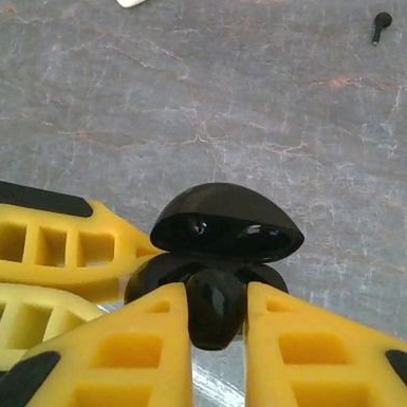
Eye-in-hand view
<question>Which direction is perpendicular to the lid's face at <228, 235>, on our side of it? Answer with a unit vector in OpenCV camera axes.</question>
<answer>[0.11, 0.65, -0.76]</answer>
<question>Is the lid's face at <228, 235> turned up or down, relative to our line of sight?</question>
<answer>Down</answer>
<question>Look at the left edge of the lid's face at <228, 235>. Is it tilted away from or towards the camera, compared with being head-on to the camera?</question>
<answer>Towards</answer>
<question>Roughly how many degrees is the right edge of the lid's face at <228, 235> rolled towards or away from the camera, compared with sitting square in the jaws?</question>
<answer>8° away</answer>
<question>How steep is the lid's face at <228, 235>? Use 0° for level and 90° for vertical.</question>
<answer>45°</answer>
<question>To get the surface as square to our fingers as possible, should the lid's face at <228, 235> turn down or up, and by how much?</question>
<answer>Turn it 7° up</answer>
